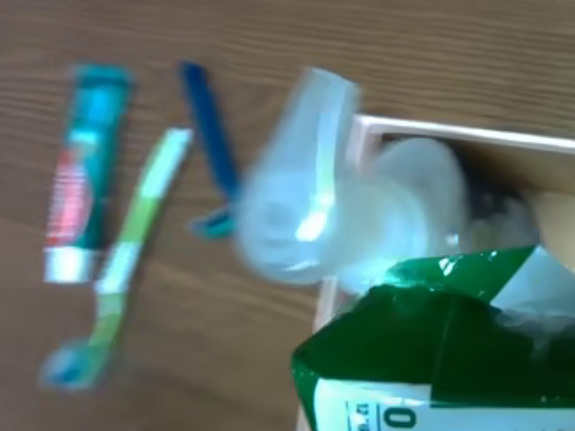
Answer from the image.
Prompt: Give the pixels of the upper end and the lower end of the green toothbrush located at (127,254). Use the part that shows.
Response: (175,123) and (77,391)

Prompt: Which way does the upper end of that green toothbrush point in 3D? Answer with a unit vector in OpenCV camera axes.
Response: [0.36, -0.92, -0.14]

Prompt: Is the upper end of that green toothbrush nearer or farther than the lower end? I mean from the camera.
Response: Nearer

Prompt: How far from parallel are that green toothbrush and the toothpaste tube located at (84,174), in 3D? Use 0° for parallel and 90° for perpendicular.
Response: 19°

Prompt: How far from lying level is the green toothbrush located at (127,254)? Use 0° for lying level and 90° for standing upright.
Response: 1°

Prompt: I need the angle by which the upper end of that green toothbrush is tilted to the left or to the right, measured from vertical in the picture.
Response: To the right by 20°

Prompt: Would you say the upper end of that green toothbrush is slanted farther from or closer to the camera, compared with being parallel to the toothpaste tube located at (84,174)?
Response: Closer to the camera

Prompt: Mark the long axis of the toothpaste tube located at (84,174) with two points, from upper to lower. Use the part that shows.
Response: (103,62) and (64,283)

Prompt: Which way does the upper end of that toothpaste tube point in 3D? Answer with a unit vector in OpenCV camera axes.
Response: [0.18, -0.98, 0.13]

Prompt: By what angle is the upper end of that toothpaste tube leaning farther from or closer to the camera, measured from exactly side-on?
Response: Farther from the camera by 7°

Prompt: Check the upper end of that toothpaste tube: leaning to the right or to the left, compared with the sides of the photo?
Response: To the right

